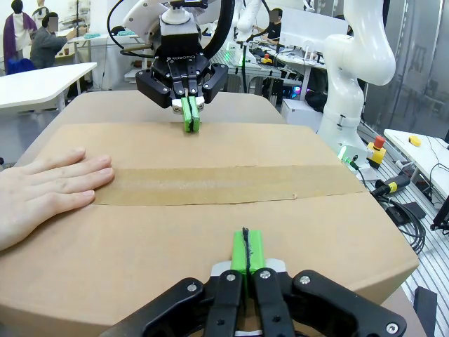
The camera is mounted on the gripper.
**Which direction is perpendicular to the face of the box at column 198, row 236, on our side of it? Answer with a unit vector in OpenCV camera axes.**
[0.09, -0.85, -0.53]

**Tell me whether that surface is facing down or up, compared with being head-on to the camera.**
Up

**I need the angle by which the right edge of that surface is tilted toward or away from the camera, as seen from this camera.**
2° away from the camera

